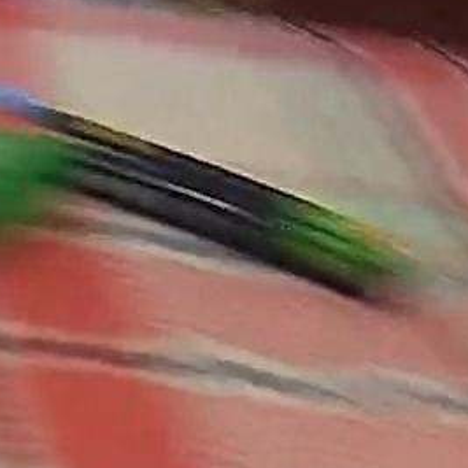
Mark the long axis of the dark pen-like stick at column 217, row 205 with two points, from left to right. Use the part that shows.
column 33, row 138 and column 397, row 280
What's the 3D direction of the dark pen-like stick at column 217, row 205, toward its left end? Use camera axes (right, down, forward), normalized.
x=-0.94, y=-0.34, z=0.02
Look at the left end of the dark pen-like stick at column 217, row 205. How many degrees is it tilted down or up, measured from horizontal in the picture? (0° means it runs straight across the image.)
Up by 21 degrees.
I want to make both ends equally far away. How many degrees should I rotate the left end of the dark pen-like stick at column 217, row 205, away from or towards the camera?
Turn it towards the camera by 2 degrees.
